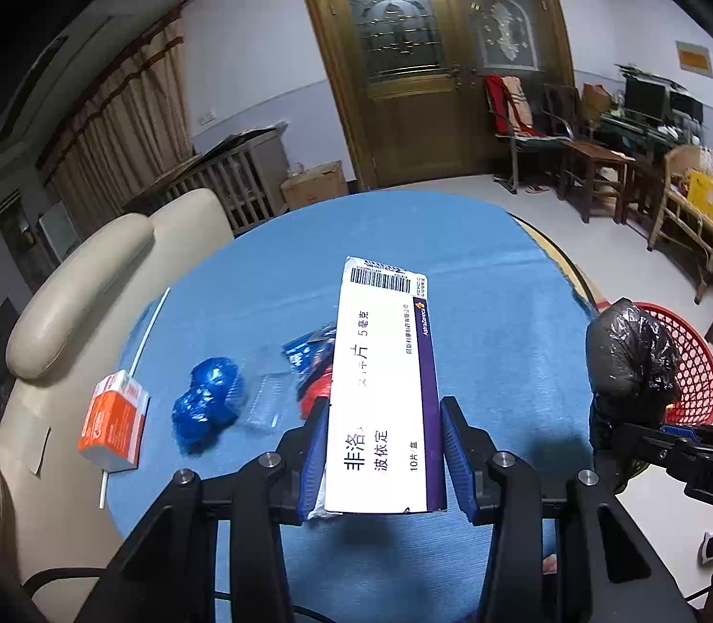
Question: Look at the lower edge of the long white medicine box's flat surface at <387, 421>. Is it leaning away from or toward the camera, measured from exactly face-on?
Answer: Toward the camera

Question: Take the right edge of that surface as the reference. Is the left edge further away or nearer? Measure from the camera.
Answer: Nearer

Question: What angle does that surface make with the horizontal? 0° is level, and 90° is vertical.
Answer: 25°

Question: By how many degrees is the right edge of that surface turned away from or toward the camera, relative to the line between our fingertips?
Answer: Away from the camera by 11°

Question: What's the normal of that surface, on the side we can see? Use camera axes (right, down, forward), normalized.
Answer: (0.14, -0.62, -0.77)

